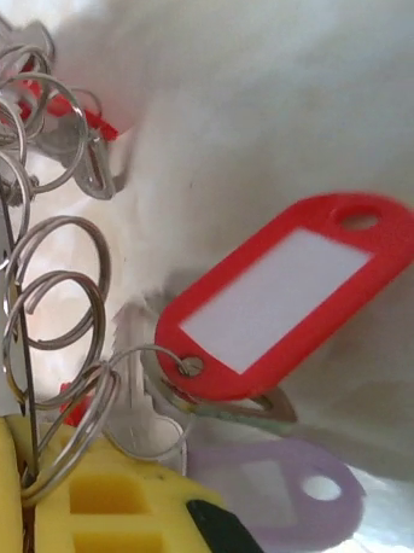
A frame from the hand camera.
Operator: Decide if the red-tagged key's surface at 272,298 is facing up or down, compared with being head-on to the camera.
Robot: up
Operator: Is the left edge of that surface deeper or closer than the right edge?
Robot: deeper
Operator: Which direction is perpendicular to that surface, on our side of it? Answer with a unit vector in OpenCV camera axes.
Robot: (-0.30, -0.35, -0.88)
